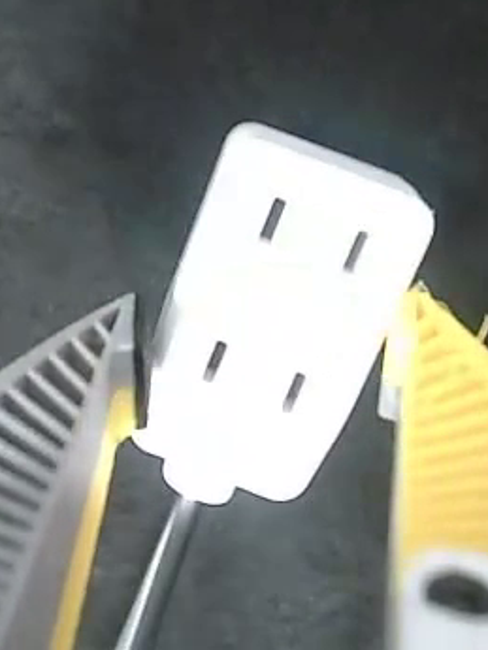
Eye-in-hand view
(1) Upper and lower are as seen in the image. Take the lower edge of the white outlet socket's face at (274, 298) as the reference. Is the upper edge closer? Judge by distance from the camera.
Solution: yes
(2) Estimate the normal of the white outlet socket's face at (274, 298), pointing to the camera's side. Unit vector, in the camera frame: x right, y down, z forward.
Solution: x=-0.02, y=0.36, z=-0.93
